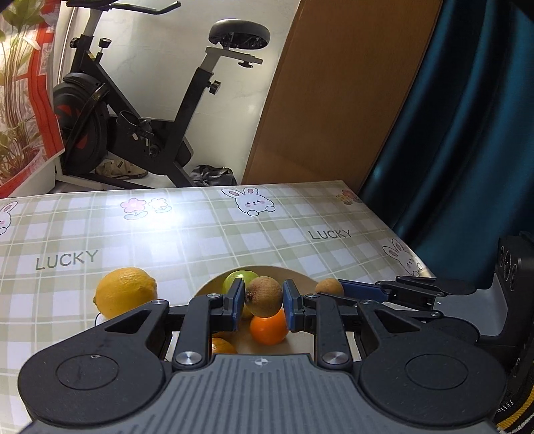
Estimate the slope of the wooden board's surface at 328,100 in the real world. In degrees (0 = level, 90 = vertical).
89°

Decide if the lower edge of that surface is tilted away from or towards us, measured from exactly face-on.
away

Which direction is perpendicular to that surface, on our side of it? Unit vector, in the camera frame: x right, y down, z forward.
[-0.04, 0.61, -0.79]

